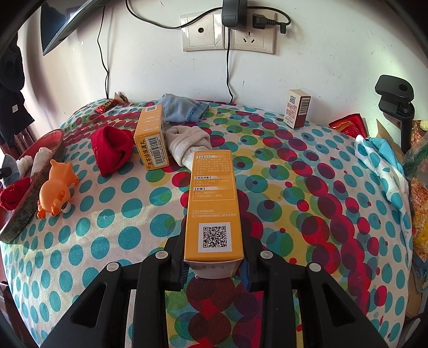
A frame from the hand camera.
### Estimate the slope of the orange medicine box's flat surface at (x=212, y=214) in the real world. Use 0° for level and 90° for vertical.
1°

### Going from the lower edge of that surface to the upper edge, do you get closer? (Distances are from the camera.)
No

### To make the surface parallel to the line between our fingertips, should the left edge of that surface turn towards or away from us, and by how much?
Turn it 2° towards us

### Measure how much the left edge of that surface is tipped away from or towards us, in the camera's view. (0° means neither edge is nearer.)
3° away

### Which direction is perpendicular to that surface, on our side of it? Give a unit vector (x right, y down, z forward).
x=-0.03, y=-0.70, z=-0.72

